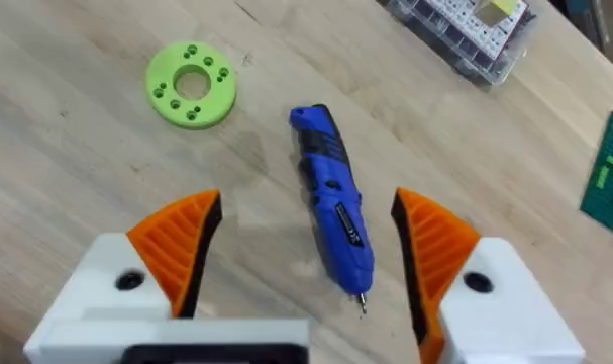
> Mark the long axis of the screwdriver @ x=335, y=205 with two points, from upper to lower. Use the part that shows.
x=309, y=104 and x=364, y=314
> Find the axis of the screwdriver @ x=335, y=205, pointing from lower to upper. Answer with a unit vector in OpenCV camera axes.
[-0.24, -0.95, 0.20]
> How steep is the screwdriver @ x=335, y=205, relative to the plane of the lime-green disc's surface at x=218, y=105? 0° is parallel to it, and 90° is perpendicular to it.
11°
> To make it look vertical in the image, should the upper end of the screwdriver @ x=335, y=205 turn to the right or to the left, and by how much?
Turn it right by 15°
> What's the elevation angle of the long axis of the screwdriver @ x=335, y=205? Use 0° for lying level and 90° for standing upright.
11°
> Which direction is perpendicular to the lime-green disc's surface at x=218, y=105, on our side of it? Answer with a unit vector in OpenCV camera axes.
[0.28, -0.07, -0.96]
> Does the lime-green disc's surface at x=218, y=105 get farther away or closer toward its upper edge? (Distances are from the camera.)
Farther away
